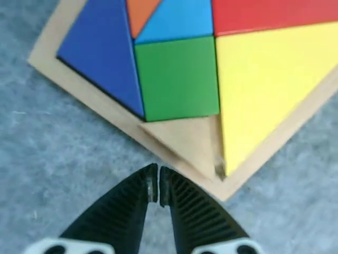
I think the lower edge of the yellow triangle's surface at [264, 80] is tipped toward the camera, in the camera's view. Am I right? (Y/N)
N

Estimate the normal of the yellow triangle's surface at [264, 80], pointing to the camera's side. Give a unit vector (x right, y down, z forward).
x=-0.02, y=0.33, z=-0.94

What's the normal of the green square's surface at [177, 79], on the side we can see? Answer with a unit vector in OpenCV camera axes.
x=-0.04, y=0.32, z=-0.95

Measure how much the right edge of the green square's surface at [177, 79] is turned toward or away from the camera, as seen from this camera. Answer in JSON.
{"direction": "none", "degrees": 0}

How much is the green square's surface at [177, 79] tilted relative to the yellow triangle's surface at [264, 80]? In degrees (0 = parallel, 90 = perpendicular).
1 degree

